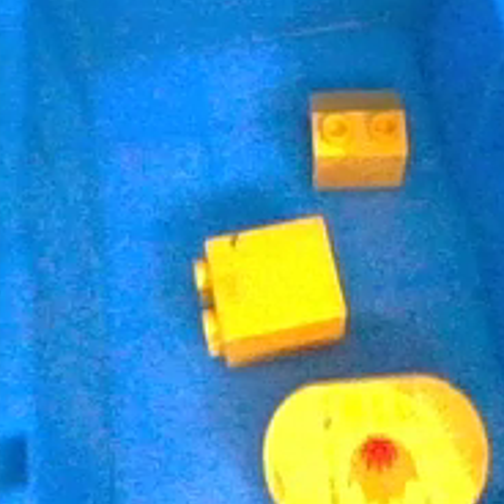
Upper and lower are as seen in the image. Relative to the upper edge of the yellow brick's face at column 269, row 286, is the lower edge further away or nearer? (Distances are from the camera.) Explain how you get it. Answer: Normal (right, down, forward): [-0.05, -0.31, -0.95]
Result: Nearer.
